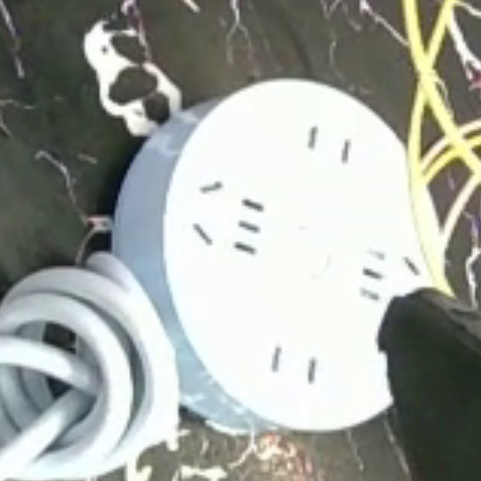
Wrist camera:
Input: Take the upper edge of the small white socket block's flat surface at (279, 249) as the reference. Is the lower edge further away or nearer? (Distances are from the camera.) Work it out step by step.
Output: Normal (right, down, forward): (0.57, -0.14, -0.81)
Result: Nearer
